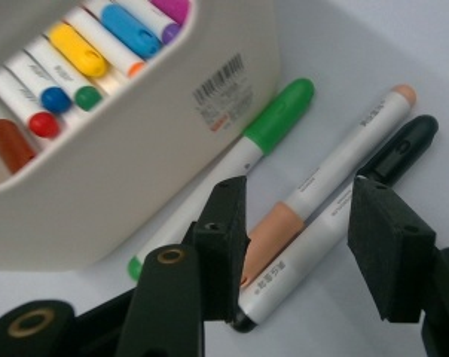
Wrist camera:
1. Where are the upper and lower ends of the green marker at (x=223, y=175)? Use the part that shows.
(x=312, y=83) and (x=128, y=273)
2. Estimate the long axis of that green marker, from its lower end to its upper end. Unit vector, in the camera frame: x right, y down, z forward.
(0.69, -0.72, 0.06)
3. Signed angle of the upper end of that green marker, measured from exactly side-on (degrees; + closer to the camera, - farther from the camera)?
-4
